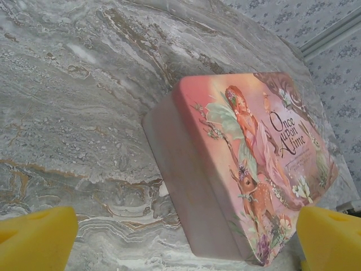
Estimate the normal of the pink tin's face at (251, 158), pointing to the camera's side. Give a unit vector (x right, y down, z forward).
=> (0.57, -0.35, -0.75)
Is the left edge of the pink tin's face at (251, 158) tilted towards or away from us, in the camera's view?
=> towards us
